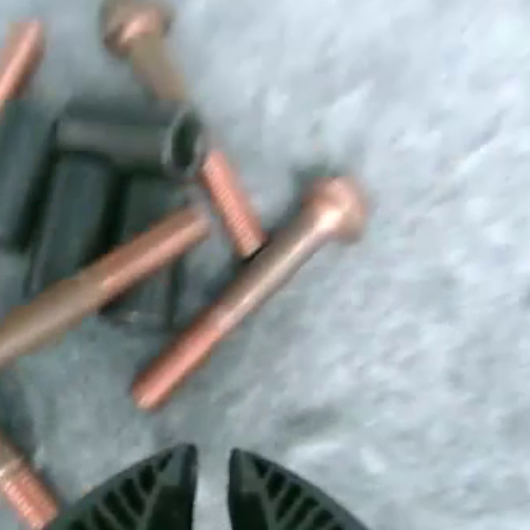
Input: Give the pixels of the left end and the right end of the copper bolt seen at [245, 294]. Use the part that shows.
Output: [136, 403] and [356, 184]
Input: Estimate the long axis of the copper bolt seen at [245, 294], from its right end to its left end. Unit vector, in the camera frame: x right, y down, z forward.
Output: [-0.70, 0.69, -0.16]
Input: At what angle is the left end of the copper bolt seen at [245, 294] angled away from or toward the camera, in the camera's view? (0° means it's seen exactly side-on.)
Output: toward by 7 degrees
